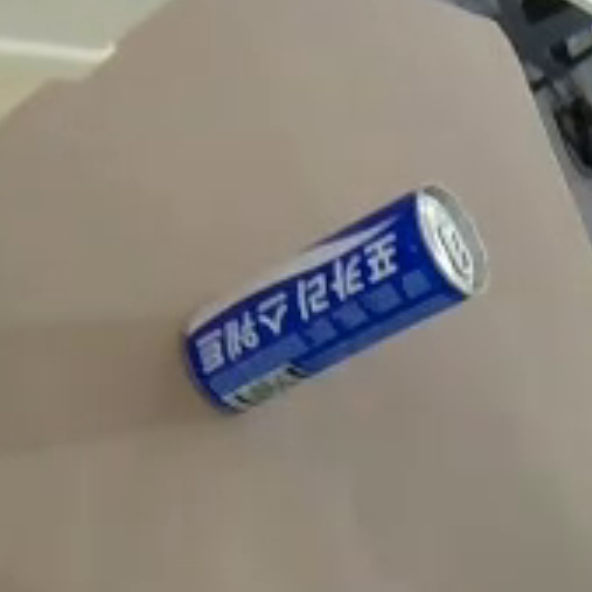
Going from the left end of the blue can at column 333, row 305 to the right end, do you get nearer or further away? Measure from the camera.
Nearer.
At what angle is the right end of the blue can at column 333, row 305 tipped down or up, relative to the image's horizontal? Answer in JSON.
{"direction": "up", "degrees": 29}
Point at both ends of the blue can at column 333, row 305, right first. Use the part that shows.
column 474, row 228 and column 194, row 386
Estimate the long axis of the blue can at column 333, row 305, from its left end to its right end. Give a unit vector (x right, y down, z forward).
[0.76, -0.44, -0.47]
